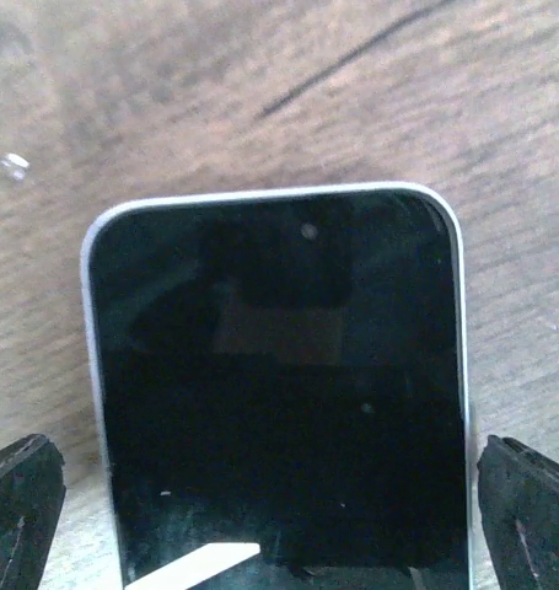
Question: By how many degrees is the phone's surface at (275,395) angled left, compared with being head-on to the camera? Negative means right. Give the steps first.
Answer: Normal (right, down, forward): [0.03, 0.08, -1.00]
Result: -1

